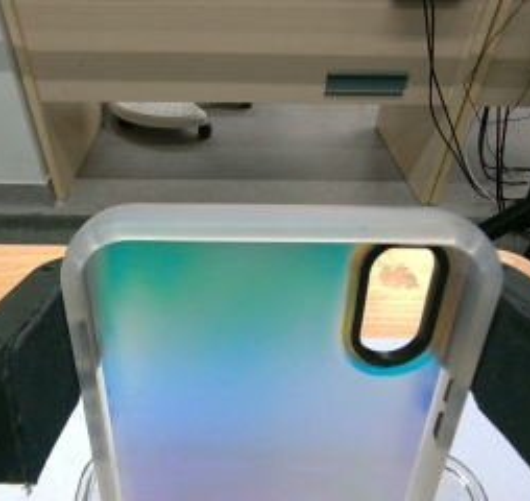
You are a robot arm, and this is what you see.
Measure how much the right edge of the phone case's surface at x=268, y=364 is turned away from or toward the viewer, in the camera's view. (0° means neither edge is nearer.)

Away by 8°.

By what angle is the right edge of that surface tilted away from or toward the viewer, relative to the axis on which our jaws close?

Away by 2°.

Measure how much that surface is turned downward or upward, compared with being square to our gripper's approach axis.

Down by 5°.

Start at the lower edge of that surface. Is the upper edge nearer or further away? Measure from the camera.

Nearer.

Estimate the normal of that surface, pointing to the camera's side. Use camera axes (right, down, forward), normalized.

x=0.11, y=0.39, z=-0.91

